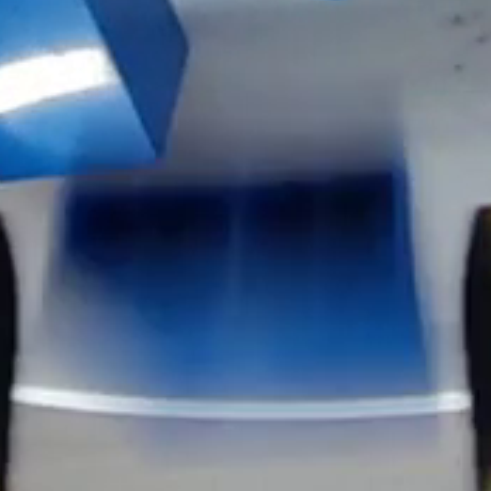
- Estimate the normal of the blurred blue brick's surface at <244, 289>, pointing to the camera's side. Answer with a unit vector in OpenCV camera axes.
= x=-0.14, y=-0.56, z=-0.82
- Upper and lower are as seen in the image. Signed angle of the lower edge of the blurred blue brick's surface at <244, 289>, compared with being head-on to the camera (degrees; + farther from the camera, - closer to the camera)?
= -32
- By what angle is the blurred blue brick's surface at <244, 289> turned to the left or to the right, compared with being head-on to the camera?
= left by 10 deg
